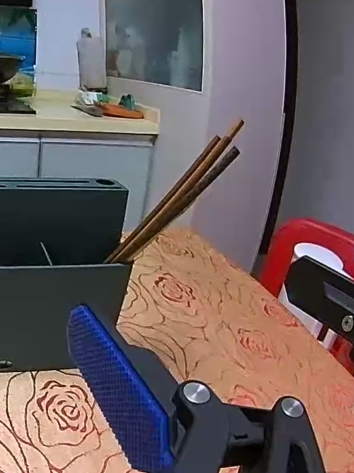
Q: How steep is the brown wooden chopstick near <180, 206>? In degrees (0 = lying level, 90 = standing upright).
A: 54 deg
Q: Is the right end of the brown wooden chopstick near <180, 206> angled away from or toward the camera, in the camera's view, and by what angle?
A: 15 deg toward
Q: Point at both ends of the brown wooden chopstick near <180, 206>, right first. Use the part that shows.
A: <236, 147> and <118, 262>
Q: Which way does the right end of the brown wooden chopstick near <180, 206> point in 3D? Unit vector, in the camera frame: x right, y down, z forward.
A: [0.74, -0.60, -0.30]
